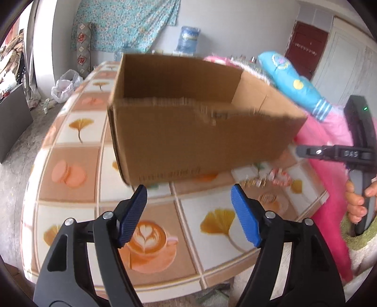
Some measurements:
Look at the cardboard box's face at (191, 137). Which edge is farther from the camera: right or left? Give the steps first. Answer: Normal (right, down, forward): (0.32, 0.76, -0.57)
Result: Right.
